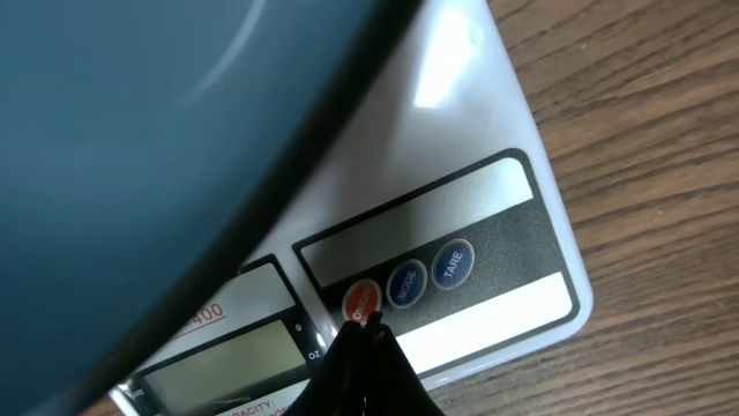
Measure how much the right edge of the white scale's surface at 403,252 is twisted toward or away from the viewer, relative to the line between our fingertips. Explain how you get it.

Normal (right, down, forward): (-0.03, 0.23, -0.97)
Line between the fingertips: (1.00, 0.01, 0.00)
Result: 1 deg toward

